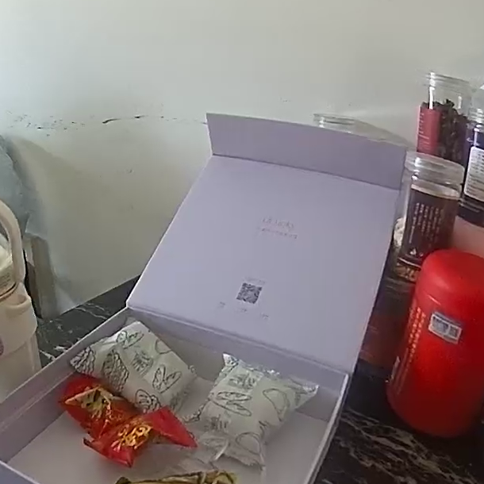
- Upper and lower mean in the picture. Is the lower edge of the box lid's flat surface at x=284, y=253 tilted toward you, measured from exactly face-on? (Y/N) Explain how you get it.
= Normal (right, down, forward): [-0.13, -0.64, -0.76]
Result: Y
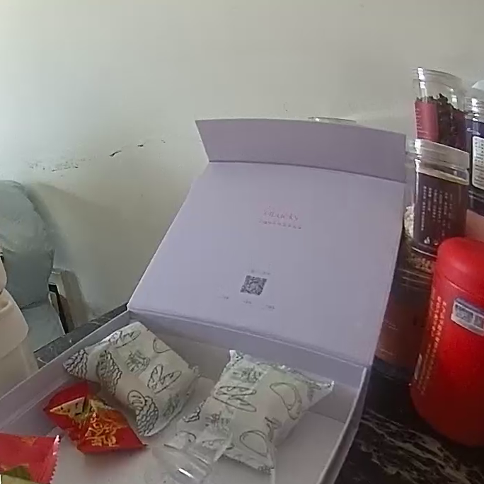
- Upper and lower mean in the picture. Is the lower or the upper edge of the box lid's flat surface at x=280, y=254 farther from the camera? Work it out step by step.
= Normal (right, down, forward): [-0.23, -0.68, -0.69]
Result: upper
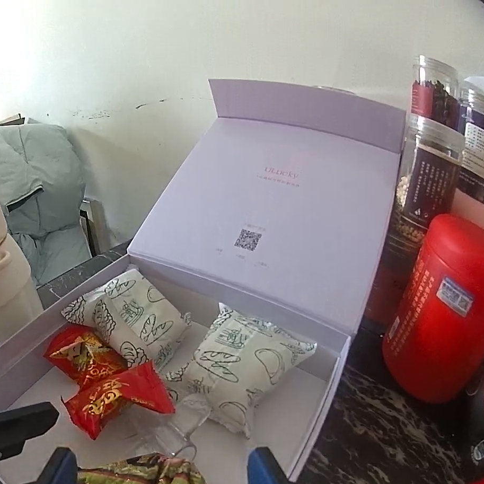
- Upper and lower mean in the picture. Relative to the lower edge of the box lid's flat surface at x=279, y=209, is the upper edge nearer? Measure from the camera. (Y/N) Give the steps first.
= Normal (right, down, forward): [-0.17, -0.56, -0.81]
Result: N
